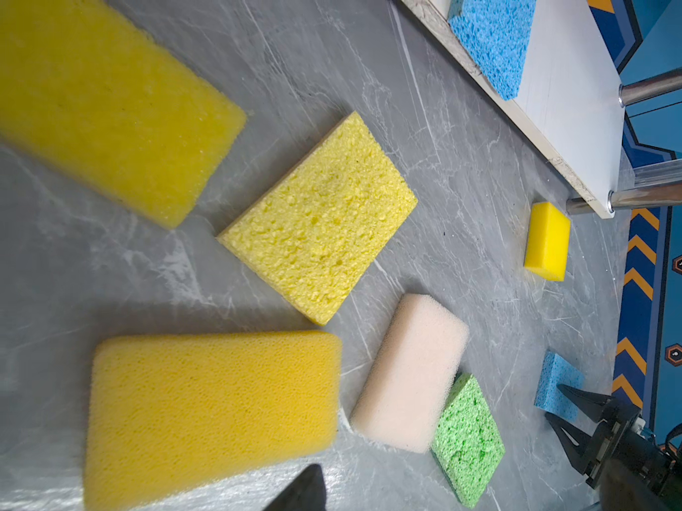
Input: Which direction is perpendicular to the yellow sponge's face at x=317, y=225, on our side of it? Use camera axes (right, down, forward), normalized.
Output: [0.47, -0.04, -0.88]
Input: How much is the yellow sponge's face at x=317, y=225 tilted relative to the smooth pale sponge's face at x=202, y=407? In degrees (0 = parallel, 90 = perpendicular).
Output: 1 degree.
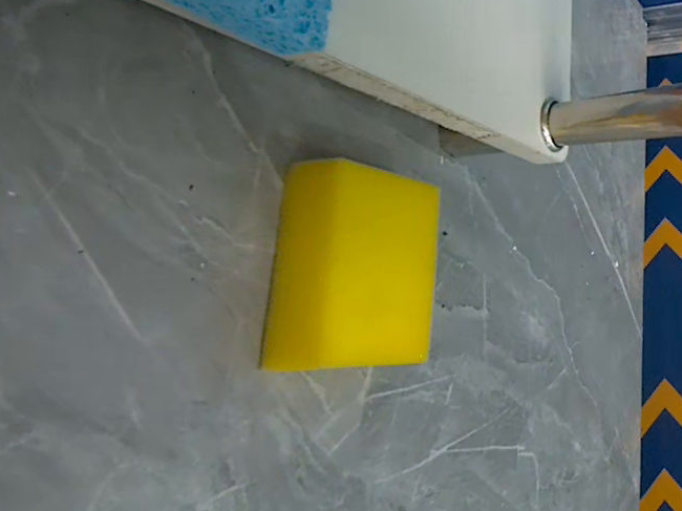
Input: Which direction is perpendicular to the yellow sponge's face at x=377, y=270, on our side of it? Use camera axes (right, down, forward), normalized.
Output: [0.74, -0.05, -0.67]
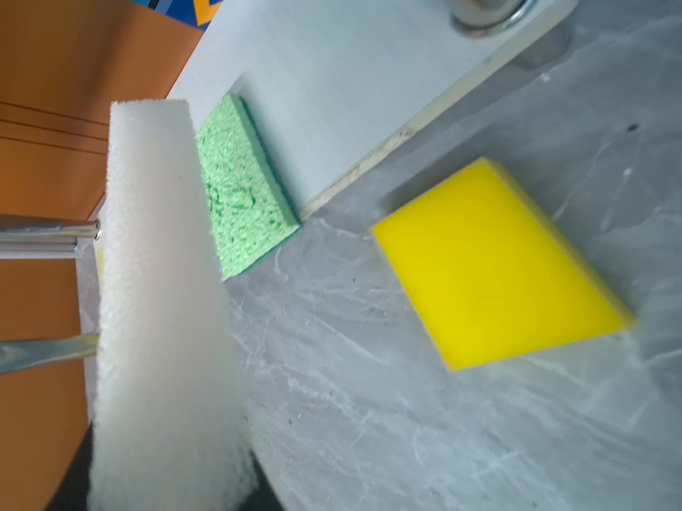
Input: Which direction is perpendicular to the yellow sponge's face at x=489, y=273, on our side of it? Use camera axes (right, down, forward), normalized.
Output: [-0.54, 0.03, -0.84]
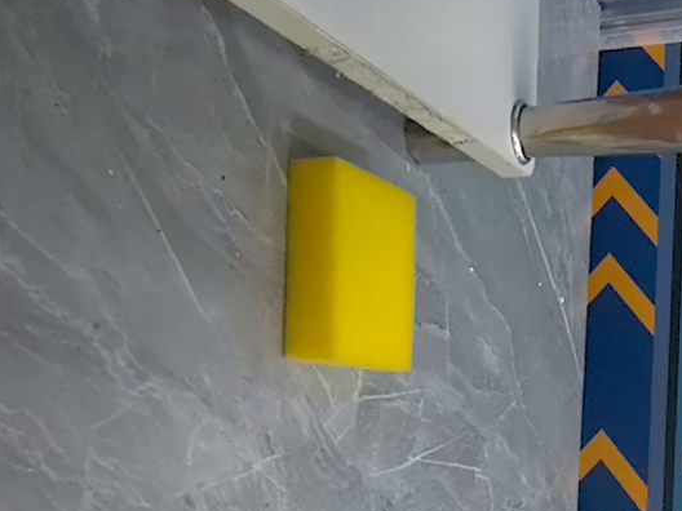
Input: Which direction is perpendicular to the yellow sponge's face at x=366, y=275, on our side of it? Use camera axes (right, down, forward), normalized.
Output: [0.81, -0.06, -0.59]
